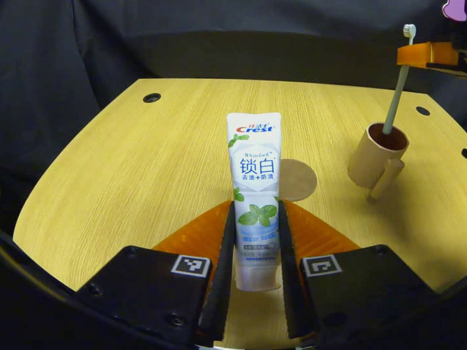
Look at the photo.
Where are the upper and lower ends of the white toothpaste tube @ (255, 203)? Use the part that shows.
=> (254, 113) and (258, 291)
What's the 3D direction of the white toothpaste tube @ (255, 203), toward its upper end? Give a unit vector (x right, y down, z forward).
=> [-0.01, -1.00, -0.09]
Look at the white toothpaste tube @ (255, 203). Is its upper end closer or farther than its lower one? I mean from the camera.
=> closer
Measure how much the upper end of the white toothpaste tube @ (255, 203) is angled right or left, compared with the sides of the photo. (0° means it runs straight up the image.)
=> left by 1°
